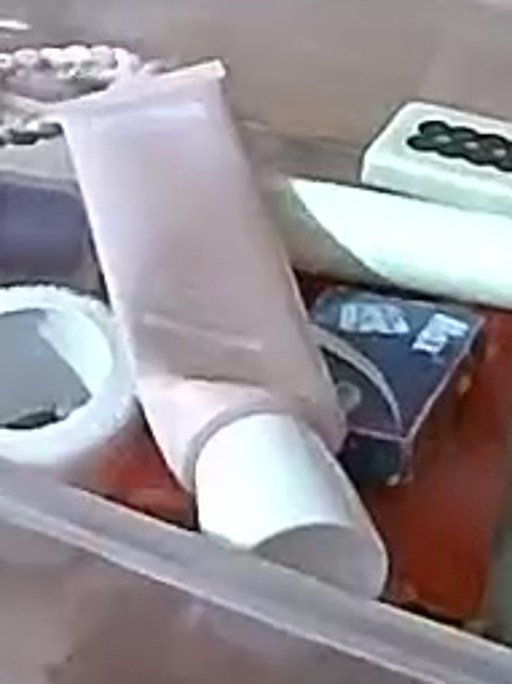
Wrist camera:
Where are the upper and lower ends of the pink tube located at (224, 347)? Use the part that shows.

(122, 76) and (326, 617)

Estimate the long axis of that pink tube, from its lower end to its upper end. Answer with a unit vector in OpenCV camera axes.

[-0.21, -0.51, 0.84]

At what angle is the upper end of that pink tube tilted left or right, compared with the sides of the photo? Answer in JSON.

{"direction": "left", "degrees": 21}

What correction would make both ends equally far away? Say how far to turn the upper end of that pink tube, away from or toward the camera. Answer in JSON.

{"turn": "toward", "degrees": 60}

